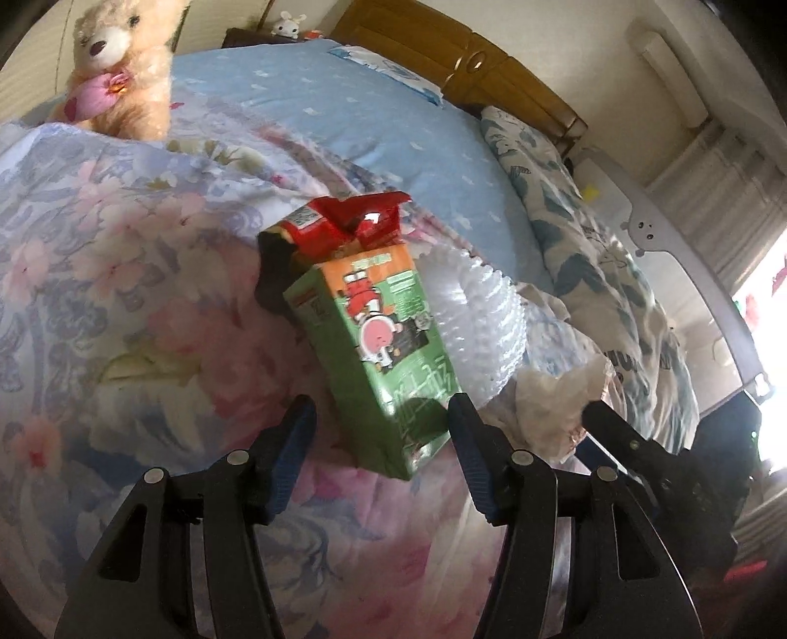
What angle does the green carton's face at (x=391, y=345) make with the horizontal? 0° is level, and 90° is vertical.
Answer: 21 deg
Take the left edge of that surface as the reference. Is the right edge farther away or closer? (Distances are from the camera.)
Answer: farther away
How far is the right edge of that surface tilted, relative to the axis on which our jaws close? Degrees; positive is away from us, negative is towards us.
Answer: 39
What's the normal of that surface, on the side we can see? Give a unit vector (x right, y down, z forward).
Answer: (0.68, -0.22, -0.70)
